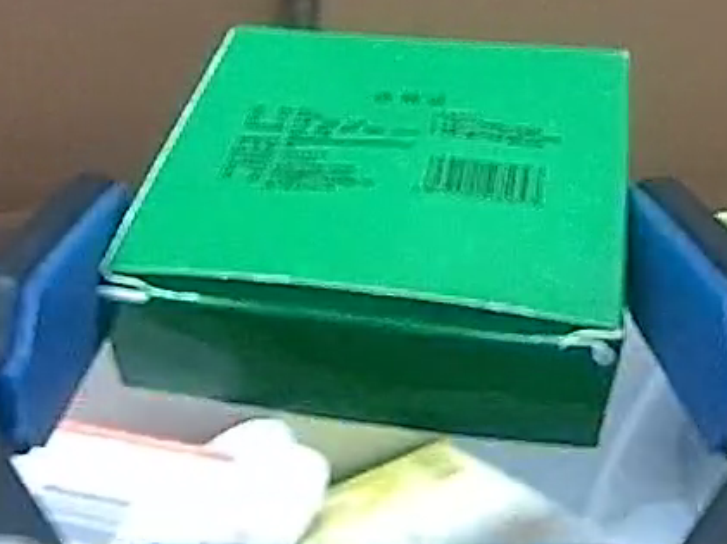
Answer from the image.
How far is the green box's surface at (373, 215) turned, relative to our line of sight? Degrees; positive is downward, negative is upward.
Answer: -54
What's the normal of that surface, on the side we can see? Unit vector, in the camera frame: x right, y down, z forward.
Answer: (-0.01, -0.78, -0.62)
